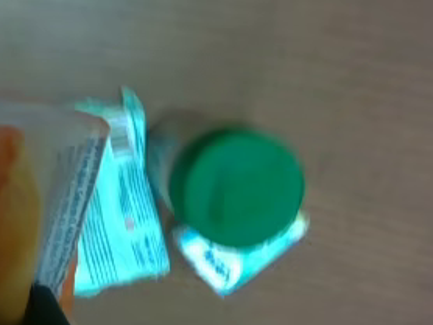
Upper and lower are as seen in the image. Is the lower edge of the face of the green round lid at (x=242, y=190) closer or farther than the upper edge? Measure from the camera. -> Farther.
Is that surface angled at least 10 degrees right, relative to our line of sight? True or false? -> True.
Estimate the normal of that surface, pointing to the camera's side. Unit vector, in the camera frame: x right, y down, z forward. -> x=0.38, y=0.22, z=-0.90
